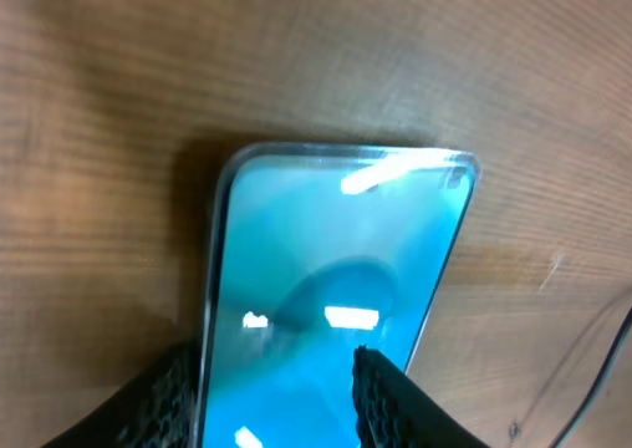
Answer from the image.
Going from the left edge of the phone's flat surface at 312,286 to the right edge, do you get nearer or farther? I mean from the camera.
Farther
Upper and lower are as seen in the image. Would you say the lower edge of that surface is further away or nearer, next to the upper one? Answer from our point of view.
Further away
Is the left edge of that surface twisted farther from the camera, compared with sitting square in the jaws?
Nope
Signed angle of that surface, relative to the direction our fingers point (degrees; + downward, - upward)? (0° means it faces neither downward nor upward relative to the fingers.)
0
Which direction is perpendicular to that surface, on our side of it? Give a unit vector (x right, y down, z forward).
(0.48, 0.41, -0.77)
